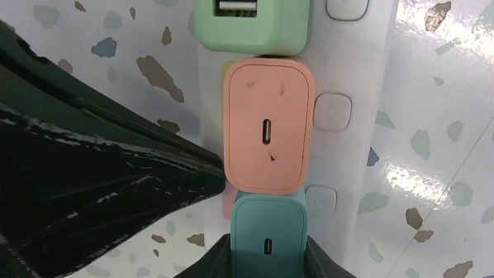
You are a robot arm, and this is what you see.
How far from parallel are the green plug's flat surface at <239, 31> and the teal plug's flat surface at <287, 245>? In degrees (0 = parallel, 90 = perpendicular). 11°.
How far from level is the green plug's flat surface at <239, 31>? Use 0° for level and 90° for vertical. 4°.
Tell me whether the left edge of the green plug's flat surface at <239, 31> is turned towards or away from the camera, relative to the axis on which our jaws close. Away from the camera.
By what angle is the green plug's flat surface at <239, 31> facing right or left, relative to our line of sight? 19° left.
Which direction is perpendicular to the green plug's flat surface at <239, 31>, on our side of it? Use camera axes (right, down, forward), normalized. (-0.32, 0.25, -0.91)
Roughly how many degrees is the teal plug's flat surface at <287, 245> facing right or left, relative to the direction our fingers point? 4° left.
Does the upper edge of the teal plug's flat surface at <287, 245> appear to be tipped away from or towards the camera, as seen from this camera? Towards the camera.
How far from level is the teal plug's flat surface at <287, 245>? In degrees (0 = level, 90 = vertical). 7°.
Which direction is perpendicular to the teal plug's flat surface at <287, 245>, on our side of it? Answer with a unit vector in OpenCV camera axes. (-0.13, 0.24, -0.96)
